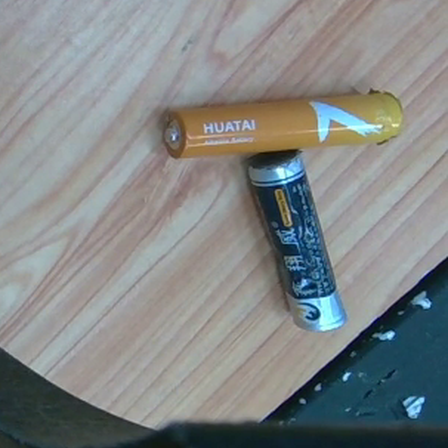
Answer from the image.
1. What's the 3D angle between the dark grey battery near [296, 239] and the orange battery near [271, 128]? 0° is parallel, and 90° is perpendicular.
72 degrees
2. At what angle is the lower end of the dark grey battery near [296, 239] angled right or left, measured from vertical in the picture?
right by 16 degrees
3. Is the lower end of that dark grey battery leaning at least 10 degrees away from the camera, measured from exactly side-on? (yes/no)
yes
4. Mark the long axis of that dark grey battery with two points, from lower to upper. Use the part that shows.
[322, 331] and [271, 152]
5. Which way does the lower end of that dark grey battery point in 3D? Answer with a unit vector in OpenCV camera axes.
[0.23, 0.87, 0.44]
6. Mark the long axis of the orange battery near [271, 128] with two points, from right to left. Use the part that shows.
[401, 114] and [163, 139]
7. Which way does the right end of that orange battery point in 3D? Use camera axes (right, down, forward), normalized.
[0.89, -0.11, 0.44]
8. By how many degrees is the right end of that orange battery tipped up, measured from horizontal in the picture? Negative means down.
6
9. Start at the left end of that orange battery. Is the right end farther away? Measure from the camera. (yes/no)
yes
